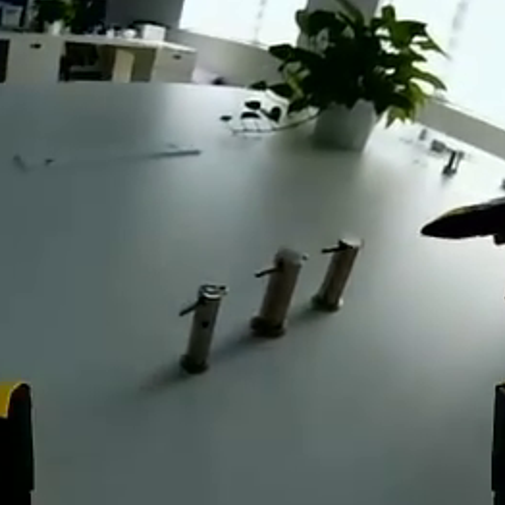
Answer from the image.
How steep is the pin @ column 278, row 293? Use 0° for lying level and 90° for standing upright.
88 degrees
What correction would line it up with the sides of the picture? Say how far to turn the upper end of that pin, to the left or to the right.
turn it 16 degrees left
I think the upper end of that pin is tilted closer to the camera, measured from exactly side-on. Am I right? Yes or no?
yes
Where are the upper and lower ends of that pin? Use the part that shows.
column 291, row 250 and column 266, row 337
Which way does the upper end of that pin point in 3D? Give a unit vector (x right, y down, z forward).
[0.19, -0.85, -0.50]
